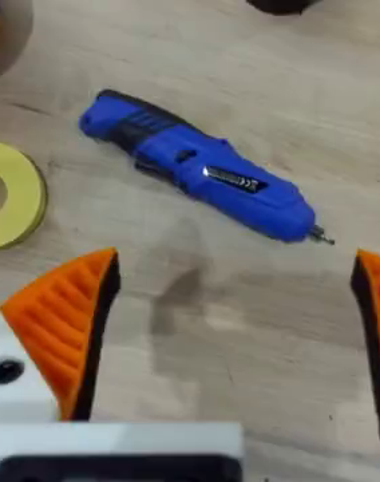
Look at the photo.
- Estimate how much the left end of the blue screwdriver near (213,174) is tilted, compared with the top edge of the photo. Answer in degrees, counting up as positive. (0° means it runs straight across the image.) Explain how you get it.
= Ends: left (89,101); right (333,244)
Result: 30
